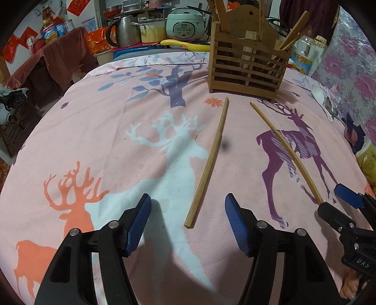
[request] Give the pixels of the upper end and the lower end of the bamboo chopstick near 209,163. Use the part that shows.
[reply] 229,97 and 187,227
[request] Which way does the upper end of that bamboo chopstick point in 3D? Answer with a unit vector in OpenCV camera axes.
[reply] (0.34, -0.73, 0.59)
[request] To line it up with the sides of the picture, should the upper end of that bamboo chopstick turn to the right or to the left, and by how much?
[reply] Turn it 18 deg to the left
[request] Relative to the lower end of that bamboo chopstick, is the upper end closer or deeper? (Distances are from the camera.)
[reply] Deeper
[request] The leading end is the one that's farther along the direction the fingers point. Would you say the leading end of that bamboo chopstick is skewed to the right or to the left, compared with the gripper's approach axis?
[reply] To the right
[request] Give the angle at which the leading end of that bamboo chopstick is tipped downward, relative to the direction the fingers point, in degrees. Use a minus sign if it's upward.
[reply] -39
